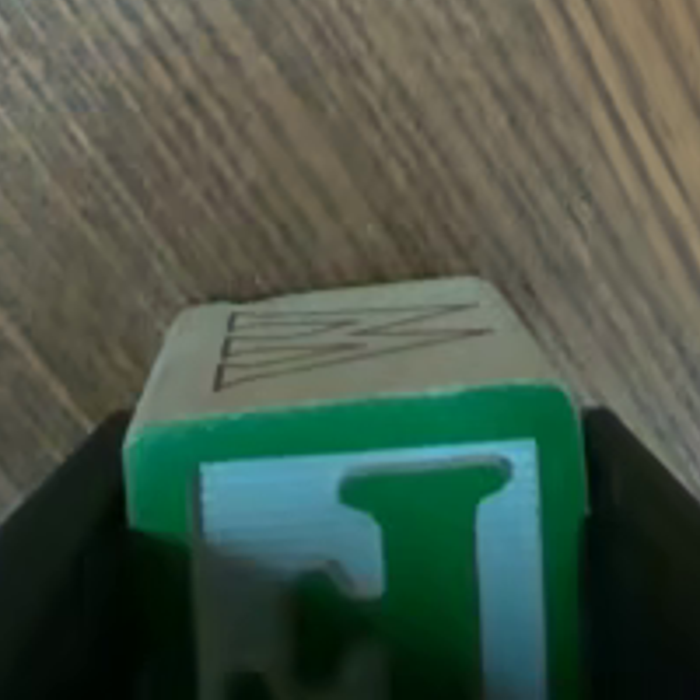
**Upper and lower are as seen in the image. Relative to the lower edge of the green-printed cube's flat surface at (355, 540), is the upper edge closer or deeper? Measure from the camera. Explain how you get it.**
Normal (right, down, forward): [0.07, 0.34, -0.94]
Result: Closer

